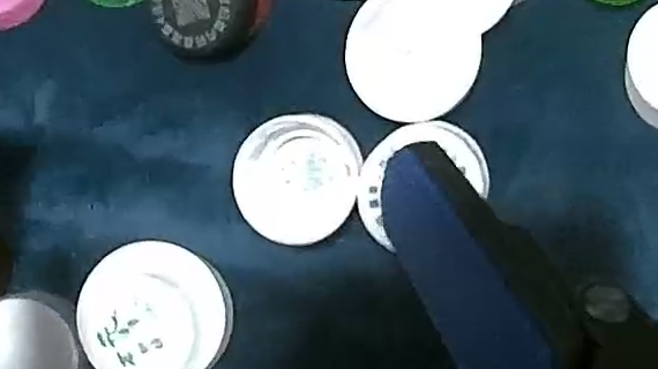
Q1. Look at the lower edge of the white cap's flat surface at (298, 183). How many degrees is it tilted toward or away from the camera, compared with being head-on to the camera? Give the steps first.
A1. Normal (right, down, forward): (-0.23, 0.09, -0.97)
Result: away from the camera by 5 degrees

